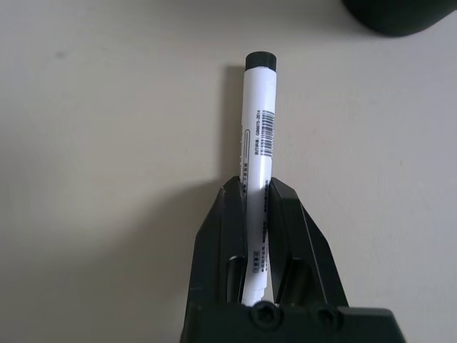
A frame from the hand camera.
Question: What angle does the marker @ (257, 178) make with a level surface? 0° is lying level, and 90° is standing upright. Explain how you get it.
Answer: Ends: upper (257, 51); lower (256, 306)
Axis, lower to upper (right, down, forward): x=0.01, y=-1.00, z=0.03
Up: x=0.09, y=-0.08, z=-0.99
Result: 3°

